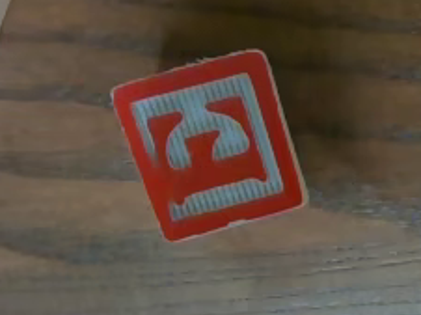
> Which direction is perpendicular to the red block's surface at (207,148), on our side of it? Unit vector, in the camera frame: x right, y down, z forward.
(-0.19, 0.02, -0.98)
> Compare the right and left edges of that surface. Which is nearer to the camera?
Right.
